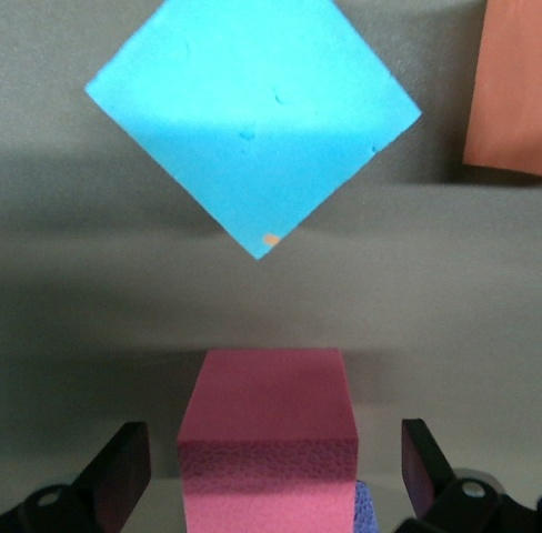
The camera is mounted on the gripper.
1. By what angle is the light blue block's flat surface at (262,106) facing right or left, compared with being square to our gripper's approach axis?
2 degrees right
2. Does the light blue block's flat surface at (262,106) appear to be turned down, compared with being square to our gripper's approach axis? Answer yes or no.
Yes
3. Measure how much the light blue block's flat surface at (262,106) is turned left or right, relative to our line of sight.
3 degrees left
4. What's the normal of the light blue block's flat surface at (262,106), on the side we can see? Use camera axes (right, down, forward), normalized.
[-0.03, 0.31, -0.95]
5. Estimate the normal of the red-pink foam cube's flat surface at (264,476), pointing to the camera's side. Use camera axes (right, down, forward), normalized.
[-0.05, 0.29, -0.96]
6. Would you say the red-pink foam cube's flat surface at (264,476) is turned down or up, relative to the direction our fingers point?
Down
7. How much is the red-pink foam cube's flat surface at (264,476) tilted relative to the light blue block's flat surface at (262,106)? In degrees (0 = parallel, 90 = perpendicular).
2 degrees
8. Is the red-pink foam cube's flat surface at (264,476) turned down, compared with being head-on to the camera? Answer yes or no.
Yes
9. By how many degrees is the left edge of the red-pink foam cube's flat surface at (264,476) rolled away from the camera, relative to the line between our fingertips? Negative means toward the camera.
-1
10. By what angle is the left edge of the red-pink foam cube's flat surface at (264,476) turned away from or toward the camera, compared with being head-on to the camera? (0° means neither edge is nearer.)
4 degrees away
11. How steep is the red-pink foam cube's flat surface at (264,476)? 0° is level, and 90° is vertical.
2 degrees
